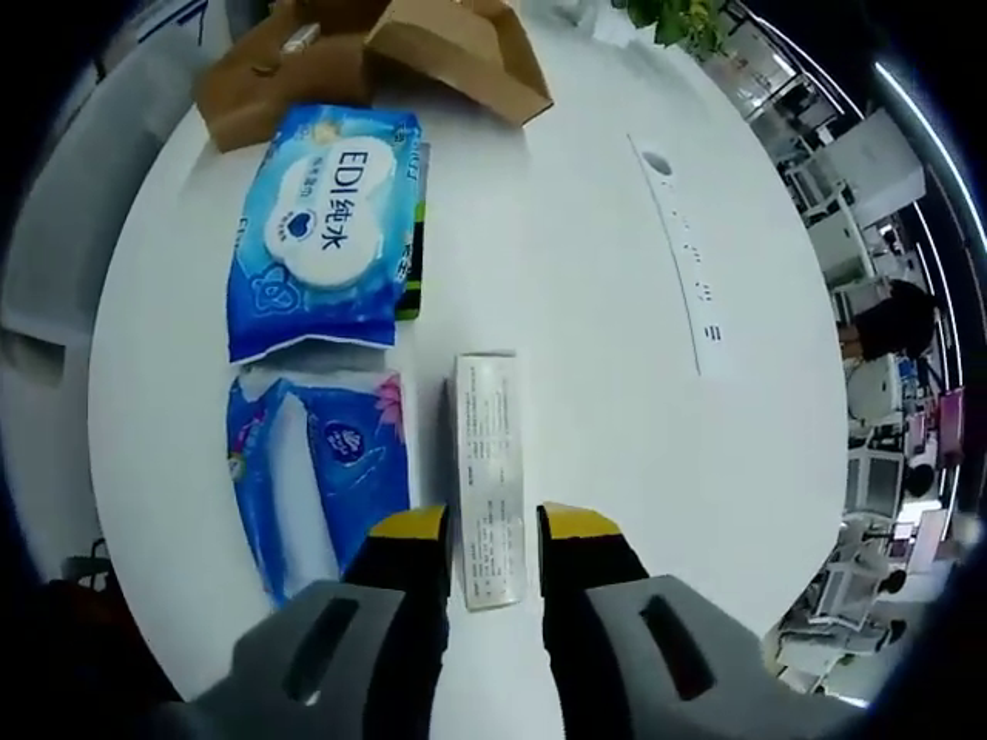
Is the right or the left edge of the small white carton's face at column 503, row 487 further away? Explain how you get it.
Normal (right, down, forward): (0.33, -0.17, -0.93)
Result: Right
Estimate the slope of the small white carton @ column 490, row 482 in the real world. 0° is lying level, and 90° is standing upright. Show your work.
Ends: upper column 484, row 352; lower column 496, row 610
Axis, lower to upper (right, down, forward): (-0.04, -0.99, 0.16)
Up: (0.24, -0.16, -0.96)
Result: 0°
